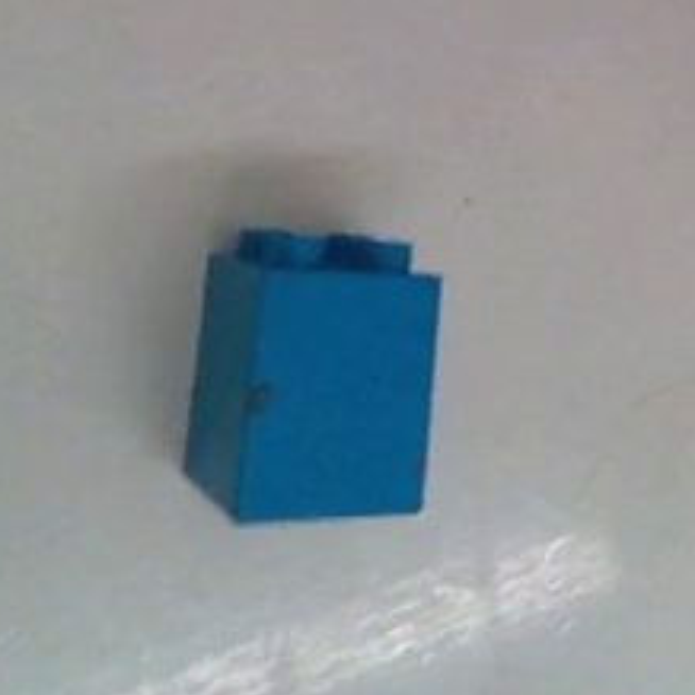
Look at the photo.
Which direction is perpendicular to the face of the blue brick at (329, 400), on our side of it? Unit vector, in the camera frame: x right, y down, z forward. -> x=0.36, y=0.15, z=-0.92
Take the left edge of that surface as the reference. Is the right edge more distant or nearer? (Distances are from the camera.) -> more distant
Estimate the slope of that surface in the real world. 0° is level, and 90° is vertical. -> 1 degree
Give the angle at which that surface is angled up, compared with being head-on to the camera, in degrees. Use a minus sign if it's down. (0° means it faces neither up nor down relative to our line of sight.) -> -11
